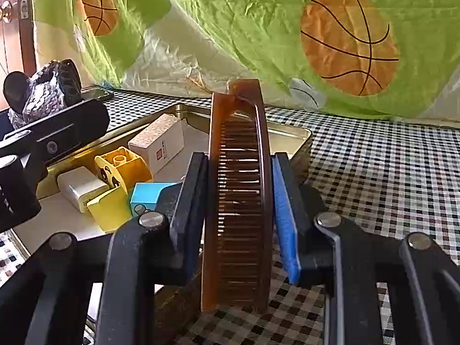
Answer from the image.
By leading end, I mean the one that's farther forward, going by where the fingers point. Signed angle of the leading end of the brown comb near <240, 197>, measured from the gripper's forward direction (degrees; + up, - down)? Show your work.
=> Ends: upper <240, 79>; lower <239, 313>
Axis, lower to upper (right, down, forward): (0.02, -0.95, 0.31)
Fingers: (0.02, -0.53, 0.85)
Result: 40
